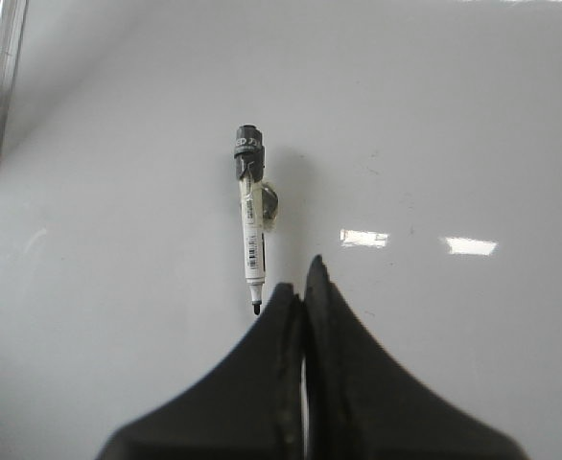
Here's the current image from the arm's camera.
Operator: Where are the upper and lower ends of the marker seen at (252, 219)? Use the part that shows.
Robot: (247, 125) and (257, 314)
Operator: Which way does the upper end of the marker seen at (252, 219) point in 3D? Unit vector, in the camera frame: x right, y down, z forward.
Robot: [-0.06, -1.00, 0.00]
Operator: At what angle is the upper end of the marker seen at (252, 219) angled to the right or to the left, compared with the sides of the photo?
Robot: 3 degrees to the left
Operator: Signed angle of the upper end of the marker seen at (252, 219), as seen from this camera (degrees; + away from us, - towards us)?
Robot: 1
